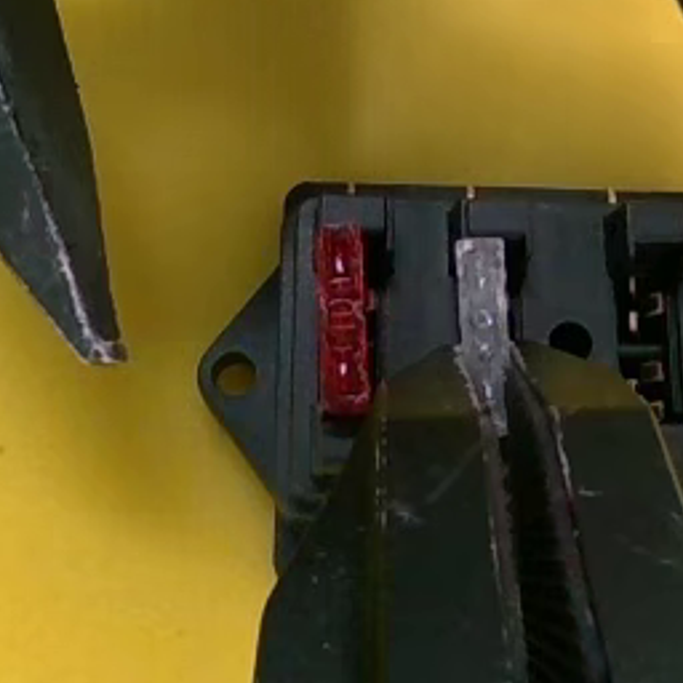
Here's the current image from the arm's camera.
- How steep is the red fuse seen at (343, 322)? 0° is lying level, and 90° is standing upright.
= 0 deg.
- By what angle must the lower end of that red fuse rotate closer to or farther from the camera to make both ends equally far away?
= Turn it 14 deg farther from the camera.
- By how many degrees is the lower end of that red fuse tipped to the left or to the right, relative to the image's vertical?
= 3 deg right.
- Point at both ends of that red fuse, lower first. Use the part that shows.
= (348, 418) and (338, 227)
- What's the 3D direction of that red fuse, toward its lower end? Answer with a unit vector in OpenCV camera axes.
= x=0.05, y=0.97, z=-0.22
